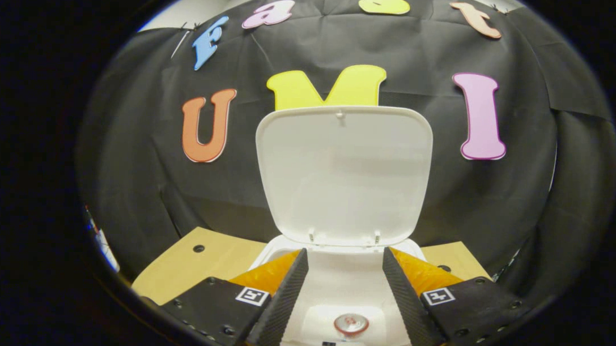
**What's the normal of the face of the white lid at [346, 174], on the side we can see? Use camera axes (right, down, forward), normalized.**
(-0.26, 0.33, -0.91)

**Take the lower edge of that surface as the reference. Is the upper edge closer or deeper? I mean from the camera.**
closer

